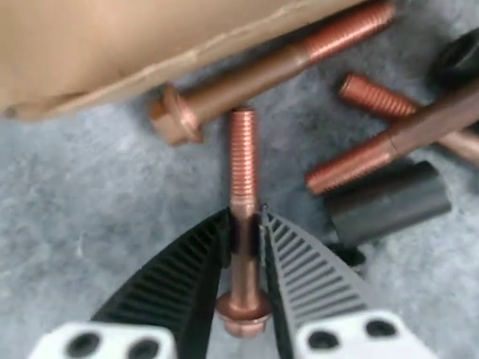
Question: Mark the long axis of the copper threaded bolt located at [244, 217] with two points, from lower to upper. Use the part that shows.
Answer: [245, 337] and [244, 108]

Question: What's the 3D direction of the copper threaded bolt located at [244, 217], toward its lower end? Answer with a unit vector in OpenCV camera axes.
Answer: (0.01, 0.99, 0.16)

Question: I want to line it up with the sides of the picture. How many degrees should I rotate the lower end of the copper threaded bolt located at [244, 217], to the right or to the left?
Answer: 0 degrees

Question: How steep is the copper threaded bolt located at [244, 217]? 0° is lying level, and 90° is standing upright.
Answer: 7 degrees

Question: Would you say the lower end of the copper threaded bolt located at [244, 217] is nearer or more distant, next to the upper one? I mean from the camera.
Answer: more distant

